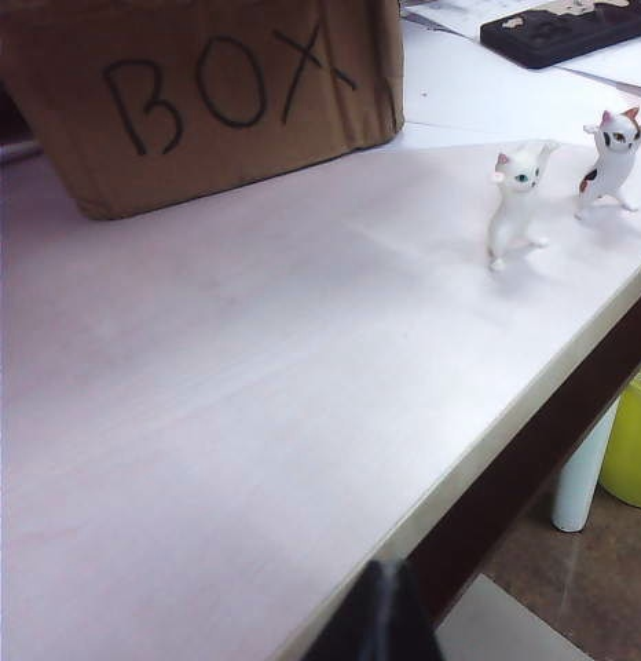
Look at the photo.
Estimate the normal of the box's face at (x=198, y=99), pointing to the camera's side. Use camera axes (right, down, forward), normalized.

[0.35, 0.56, -0.75]

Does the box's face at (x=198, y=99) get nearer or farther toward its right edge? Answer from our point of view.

Farther.

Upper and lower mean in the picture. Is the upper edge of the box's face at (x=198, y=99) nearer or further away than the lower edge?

Nearer.

